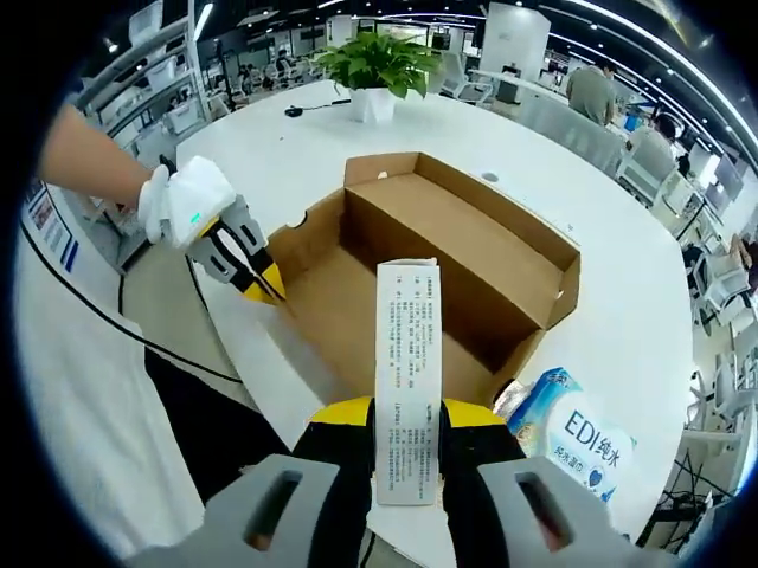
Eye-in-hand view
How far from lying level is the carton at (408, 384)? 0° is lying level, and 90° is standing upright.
19°

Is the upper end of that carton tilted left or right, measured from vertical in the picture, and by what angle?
0°

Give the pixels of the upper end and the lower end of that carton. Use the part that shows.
(407, 258) and (408, 506)

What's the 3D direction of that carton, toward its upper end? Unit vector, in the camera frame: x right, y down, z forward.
(0.01, -0.97, 0.25)

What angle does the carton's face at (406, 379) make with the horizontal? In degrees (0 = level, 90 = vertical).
19°

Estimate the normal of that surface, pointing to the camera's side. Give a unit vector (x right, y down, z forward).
(-0.08, -0.25, -0.96)

